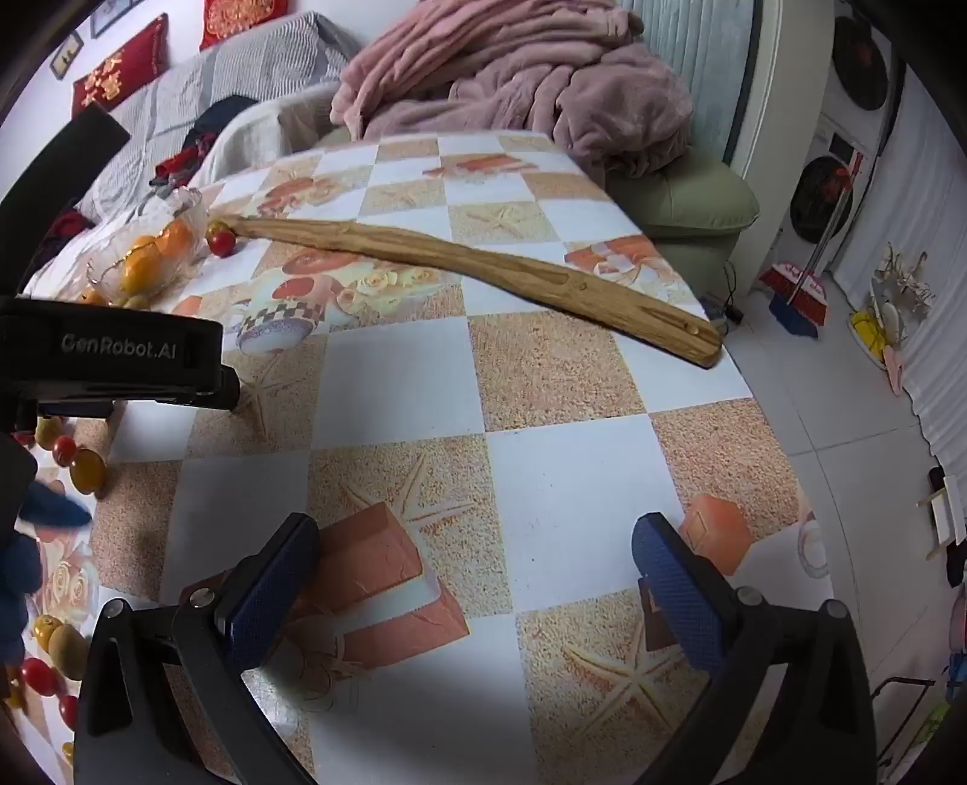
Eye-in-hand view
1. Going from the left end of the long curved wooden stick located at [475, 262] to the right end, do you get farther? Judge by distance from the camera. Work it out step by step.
Ends: right [721, 349]; left [218, 225]
Axis, left to right (right, down, forward): [0.90, 0.34, -0.25]
Result: No.
